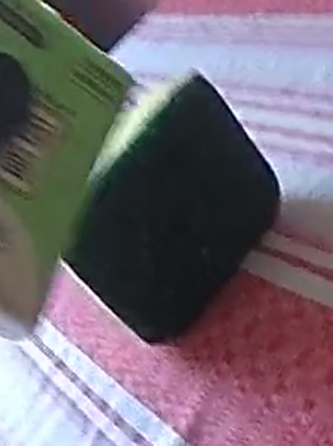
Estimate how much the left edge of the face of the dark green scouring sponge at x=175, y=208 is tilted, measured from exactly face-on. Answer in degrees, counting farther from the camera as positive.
-19
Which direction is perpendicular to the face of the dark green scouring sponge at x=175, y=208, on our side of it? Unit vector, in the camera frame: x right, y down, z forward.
x=0.31, y=0.16, z=-0.94
